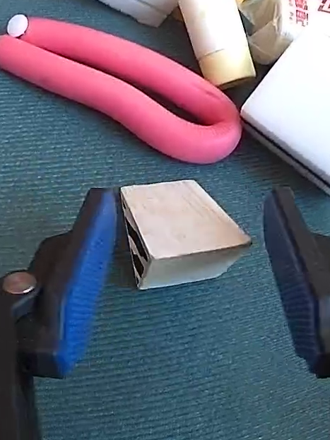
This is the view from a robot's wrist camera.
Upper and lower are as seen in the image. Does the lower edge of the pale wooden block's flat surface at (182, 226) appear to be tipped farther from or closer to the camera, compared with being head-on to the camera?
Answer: Closer to the camera
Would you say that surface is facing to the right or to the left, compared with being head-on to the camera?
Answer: To the right
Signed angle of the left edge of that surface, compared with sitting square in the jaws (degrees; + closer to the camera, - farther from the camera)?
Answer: 5
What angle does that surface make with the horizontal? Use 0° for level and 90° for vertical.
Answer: 21 degrees
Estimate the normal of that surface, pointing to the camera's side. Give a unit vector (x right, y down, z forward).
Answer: x=0.08, y=-0.69, z=-0.72
